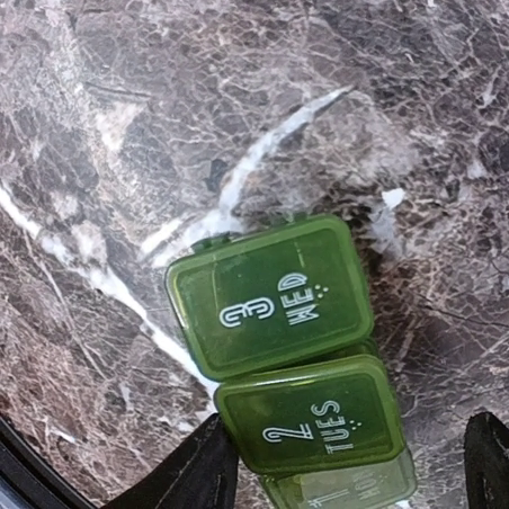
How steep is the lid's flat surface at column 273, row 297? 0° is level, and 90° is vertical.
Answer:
4°
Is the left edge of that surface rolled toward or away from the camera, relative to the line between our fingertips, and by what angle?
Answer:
7° toward
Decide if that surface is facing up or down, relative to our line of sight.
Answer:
Down
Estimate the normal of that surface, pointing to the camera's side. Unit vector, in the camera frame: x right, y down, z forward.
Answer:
x=-0.12, y=0.19, z=-0.97
